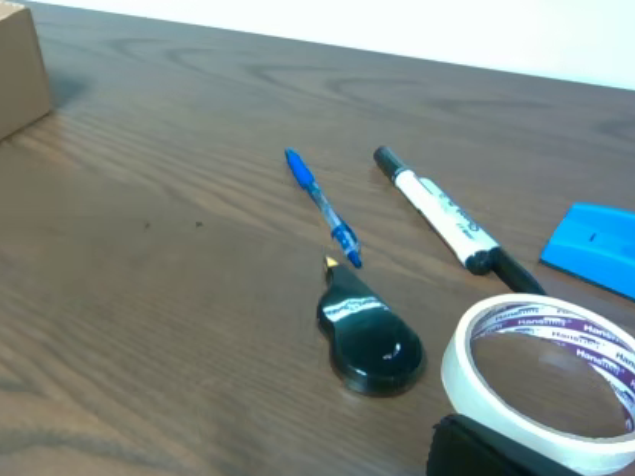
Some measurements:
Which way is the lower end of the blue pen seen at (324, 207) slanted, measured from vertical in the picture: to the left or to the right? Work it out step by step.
Ends: lower (363, 265); upper (286, 149)
Result: Right
